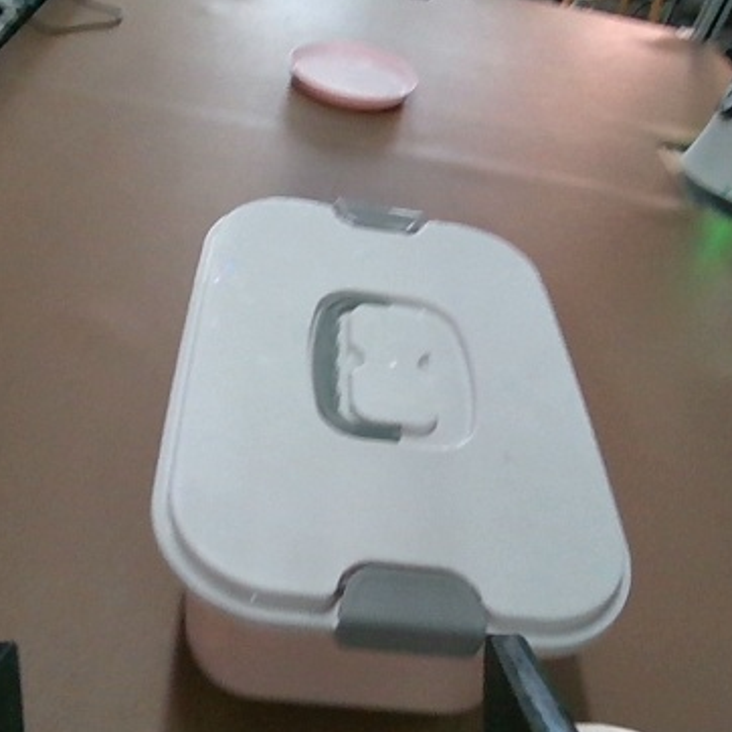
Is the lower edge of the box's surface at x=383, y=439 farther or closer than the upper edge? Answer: closer
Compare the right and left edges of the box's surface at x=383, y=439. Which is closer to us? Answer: left
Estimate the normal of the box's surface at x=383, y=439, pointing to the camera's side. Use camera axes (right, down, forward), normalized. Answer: x=0.21, y=-0.70, z=-0.68
